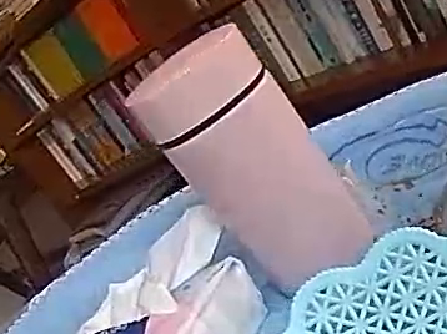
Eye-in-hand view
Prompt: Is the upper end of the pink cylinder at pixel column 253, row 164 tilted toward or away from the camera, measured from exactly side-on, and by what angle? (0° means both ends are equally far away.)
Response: toward by 22°

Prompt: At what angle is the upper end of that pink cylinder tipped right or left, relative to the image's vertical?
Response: left by 36°

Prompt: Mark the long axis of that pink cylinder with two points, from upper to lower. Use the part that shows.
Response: column 174, row 55 and column 335, row 277

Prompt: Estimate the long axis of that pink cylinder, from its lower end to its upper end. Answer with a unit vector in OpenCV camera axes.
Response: x=-0.57, y=-0.74, z=-0.34

